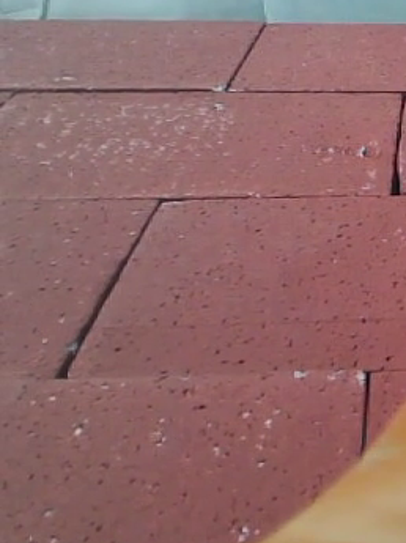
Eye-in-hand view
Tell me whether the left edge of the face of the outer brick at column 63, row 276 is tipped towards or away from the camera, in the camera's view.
away

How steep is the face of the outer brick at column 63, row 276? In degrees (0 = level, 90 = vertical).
0°

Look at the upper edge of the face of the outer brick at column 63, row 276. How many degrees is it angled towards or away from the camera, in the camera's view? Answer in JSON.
{"direction": "away", "degrees": 53}

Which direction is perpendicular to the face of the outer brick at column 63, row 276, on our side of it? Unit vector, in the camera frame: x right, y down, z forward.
x=-0.18, y=-0.77, z=-0.61

